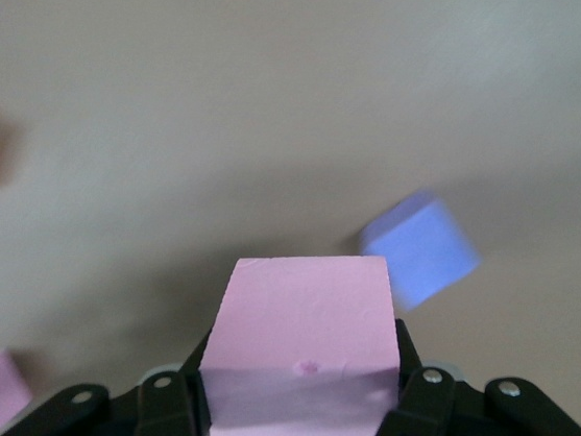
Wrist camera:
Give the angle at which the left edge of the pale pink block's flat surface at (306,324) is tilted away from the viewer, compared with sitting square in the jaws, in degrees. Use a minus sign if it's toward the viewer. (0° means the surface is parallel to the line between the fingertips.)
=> 1
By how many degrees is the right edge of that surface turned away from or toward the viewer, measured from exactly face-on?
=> 5 degrees toward the viewer.
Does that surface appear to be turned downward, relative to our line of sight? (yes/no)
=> No.
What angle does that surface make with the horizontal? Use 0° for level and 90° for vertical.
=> 78 degrees.
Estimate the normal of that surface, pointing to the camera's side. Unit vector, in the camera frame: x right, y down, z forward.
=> [-0.07, -0.90, -0.43]
